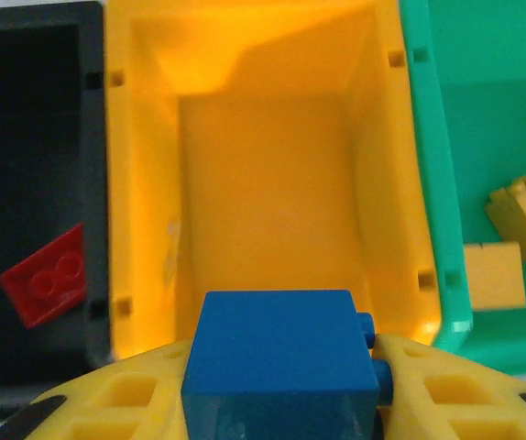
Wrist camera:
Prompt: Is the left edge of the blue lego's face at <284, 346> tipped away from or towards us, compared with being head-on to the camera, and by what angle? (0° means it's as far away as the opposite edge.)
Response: 1° towards us

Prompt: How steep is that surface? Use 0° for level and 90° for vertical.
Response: 62°

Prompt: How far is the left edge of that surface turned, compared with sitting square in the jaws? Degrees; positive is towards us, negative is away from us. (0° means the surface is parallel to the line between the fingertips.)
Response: 2

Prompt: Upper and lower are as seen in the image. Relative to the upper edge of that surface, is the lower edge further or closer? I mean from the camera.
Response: closer

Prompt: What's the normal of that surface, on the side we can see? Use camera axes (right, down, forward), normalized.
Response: [-0.01, -0.92, -0.38]

